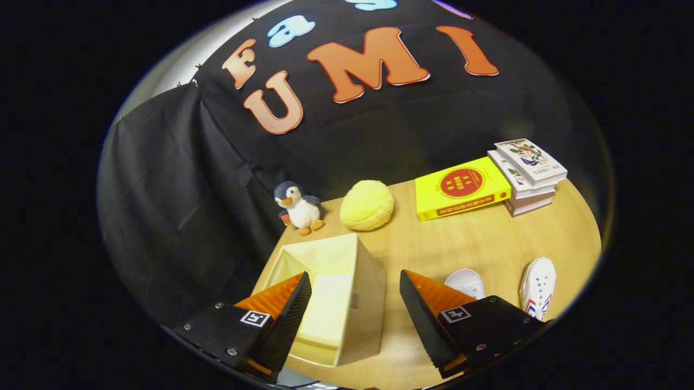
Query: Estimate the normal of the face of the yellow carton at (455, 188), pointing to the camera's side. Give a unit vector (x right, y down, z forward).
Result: [-0.56, -0.70, -0.43]
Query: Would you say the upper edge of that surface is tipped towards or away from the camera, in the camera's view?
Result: away
